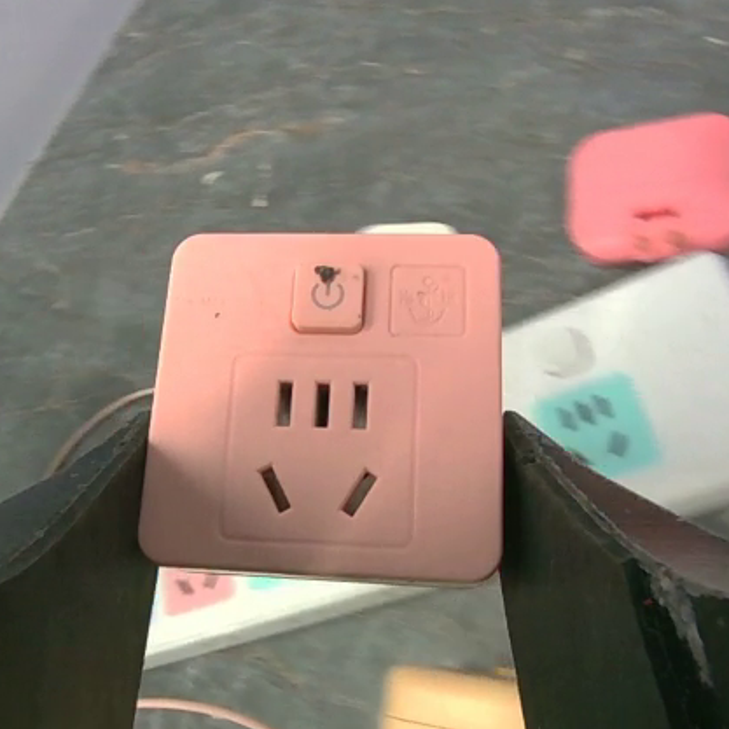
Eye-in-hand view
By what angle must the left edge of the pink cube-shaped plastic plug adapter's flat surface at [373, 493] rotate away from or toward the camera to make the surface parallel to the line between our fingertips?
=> Turn it 7° toward the camera.
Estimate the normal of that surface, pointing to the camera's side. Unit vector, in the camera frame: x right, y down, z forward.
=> [-0.09, -0.18, -0.98]
